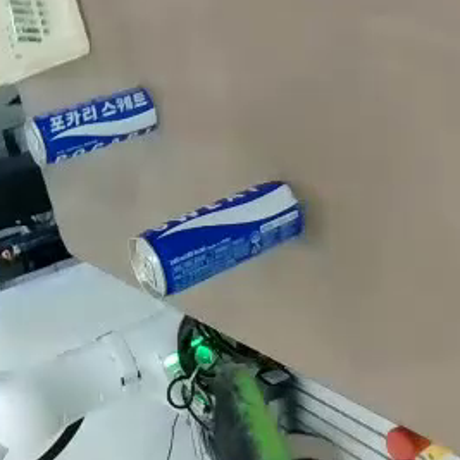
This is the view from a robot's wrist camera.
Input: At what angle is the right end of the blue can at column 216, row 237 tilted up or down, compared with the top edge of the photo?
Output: 25 deg up.
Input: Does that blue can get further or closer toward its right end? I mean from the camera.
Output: Further.
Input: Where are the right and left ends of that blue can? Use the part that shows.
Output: column 298, row 199 and column 134, row 274
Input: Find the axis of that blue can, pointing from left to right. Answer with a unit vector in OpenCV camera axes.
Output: x=0.80, y=-0.37, z=0.47
